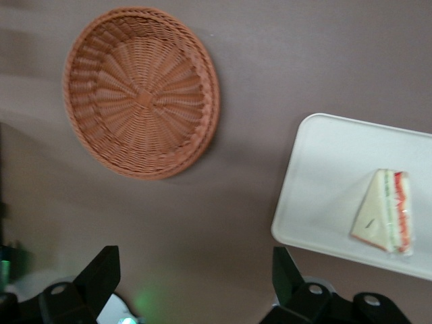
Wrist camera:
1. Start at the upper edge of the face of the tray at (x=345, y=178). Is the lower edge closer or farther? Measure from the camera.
Farther.
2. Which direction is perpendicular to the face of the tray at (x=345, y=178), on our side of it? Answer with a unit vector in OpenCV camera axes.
[-0.18, 0.26, -0.95]
